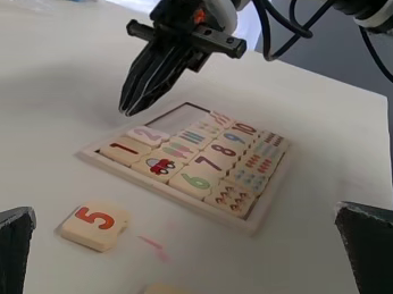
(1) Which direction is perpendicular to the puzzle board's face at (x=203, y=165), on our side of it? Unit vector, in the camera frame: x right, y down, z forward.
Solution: (0.29, -0.88, -0.37)
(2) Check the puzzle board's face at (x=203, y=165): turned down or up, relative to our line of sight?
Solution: Up.
